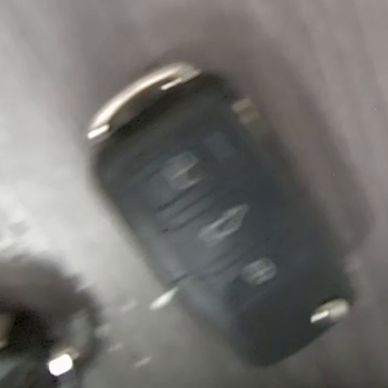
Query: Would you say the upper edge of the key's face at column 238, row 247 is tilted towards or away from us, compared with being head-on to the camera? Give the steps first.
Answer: Normal (right, down, forward): [0.07, 0.45, -0.89]
Result: towards us
